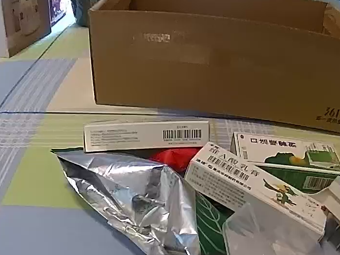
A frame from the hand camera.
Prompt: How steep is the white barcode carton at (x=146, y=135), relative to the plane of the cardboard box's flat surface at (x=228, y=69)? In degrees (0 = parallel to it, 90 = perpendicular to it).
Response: 14°

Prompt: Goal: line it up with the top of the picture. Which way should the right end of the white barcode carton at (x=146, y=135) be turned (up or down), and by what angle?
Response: turn it down by 2°

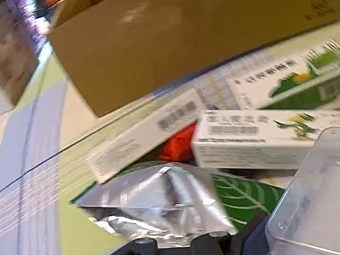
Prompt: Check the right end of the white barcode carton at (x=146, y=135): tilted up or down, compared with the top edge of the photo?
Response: up

